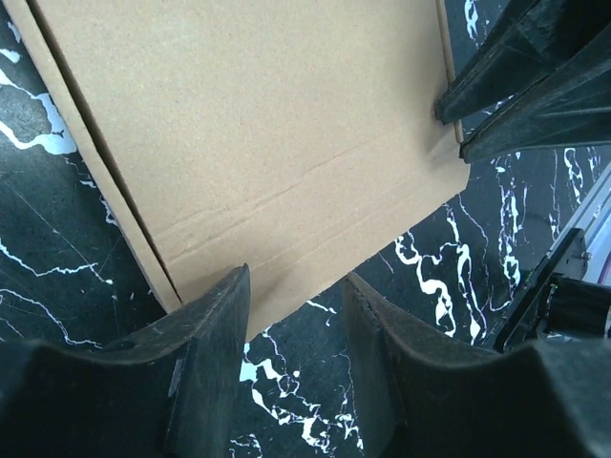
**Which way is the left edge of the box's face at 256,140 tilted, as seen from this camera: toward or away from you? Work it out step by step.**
Normal (right, down, forward): x=0.59, y=0.11, z=-0.80
Result: toward

